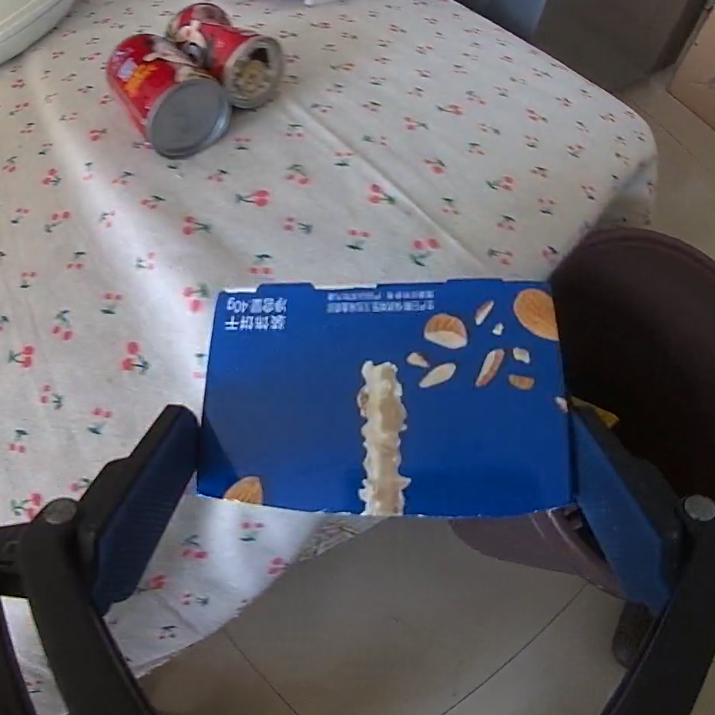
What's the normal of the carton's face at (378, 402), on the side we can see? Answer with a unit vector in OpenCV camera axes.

x=-0.14, y=-0.29, z=-0.95

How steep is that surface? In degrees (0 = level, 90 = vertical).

13°

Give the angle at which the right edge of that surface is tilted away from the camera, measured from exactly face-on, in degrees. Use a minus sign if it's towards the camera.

-6

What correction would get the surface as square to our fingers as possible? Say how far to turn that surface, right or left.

turn it right by 9°

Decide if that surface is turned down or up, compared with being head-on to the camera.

up

